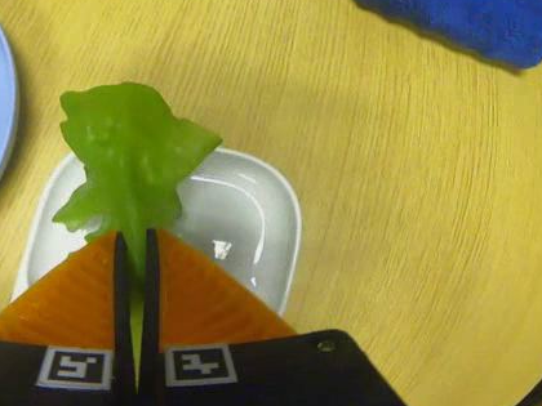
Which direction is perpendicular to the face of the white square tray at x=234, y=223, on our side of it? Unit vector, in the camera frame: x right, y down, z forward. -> (0.19, -0.03, -0.98)
